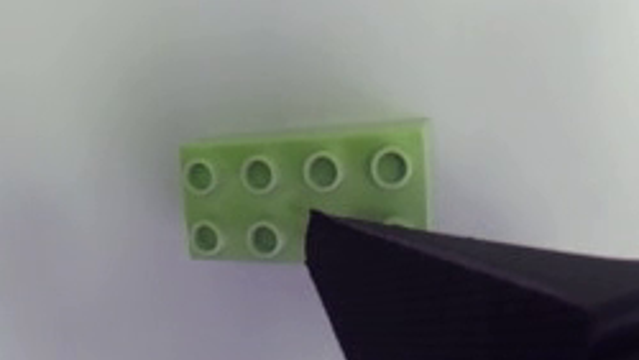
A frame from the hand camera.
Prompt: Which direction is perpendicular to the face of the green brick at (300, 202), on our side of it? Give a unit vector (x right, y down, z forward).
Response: (-0.29, 0.22, -0.93)

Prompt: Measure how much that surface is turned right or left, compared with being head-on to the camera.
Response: Left by 20°.

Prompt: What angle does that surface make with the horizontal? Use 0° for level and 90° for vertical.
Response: 1°.

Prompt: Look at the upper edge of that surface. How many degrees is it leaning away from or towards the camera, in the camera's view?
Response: Towards by 15°.

